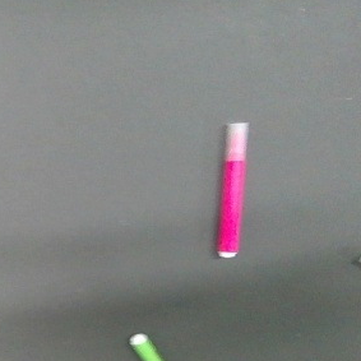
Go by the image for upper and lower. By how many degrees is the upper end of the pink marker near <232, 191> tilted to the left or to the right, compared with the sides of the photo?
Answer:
right by 4 deg
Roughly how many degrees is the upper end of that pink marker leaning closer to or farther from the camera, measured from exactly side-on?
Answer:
closer by 6 deg
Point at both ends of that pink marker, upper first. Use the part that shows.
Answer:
<238, 123> and <227, 257>
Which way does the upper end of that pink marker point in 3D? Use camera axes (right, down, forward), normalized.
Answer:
(0.01, -1.00, -0.08)
